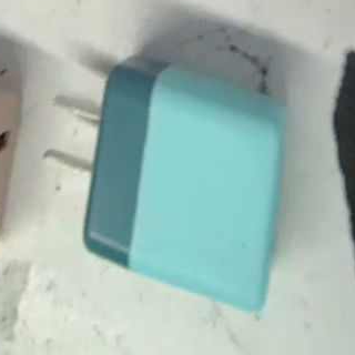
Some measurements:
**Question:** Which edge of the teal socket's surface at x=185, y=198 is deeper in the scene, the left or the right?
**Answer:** left

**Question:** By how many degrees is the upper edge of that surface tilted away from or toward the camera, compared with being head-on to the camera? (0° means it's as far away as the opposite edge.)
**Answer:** 15 degrees toward

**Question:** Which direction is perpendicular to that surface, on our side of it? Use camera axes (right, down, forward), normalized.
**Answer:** x=-0.18, y=0.24, z=-0.95

